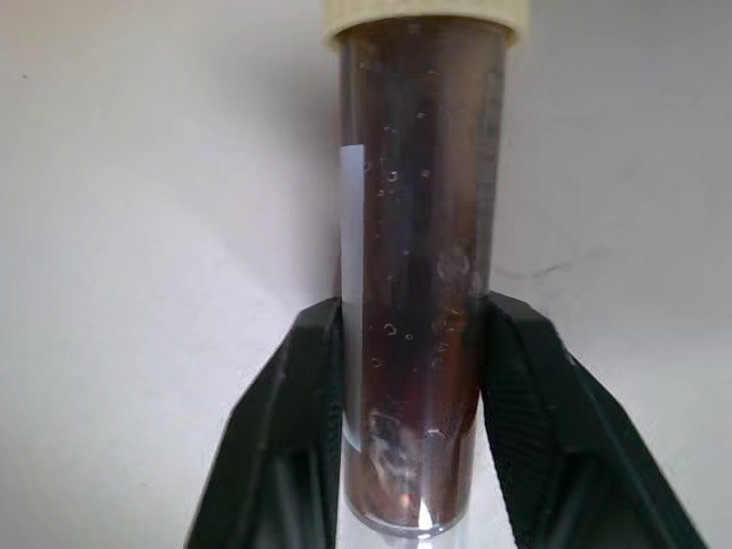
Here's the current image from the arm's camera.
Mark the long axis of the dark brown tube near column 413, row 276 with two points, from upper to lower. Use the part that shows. column 420, row 17 and column 405, row 535
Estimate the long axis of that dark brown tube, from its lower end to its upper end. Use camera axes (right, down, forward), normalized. [0.00, -0.96, -0.29]
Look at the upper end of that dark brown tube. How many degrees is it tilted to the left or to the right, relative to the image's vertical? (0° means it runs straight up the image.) 2 degrees right.
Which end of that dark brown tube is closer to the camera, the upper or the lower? Upper.
